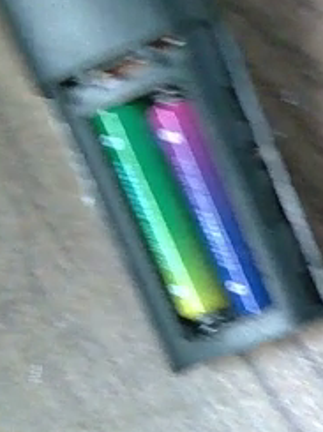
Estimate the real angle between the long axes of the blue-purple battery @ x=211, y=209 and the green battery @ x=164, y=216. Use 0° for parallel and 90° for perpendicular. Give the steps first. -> Ends: upper x=164, y=96; lower x=256, y=314
Axis, lower to upper (right, down, forward): [-0.35, -0.93, 0.06]
Other ends: upper x=115, y=106; lower x=210, y=319
Other axis, lower to upper: [-0.37, -0.93, 0.05]
Result: 1°
